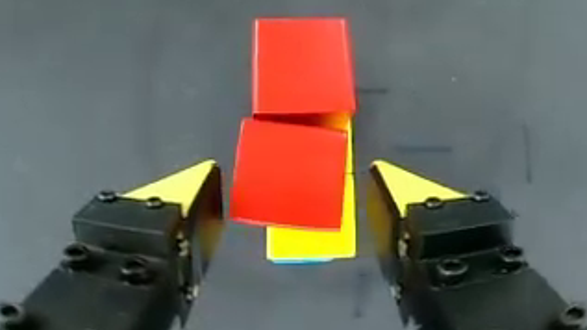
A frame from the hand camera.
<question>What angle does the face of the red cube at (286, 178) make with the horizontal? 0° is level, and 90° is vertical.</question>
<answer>2°.</answer>
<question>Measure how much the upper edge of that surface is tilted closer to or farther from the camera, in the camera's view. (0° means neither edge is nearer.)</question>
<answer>Farther from the camera by 5°.</answer>
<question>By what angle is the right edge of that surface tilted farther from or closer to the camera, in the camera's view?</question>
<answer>Closer to the camera by 1°.</answer>
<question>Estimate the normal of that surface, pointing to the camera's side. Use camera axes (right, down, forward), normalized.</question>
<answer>(0.00, -0.12, -0.99)</answer>
